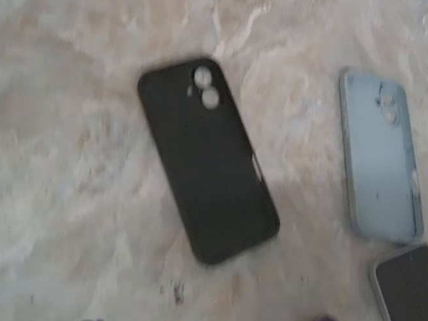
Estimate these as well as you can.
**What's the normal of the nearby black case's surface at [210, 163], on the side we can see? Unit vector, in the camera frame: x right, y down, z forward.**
(0.35, -0.28, -0.90)

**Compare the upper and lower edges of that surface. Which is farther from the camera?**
The upper edge.

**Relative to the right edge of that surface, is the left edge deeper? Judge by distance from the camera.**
No.

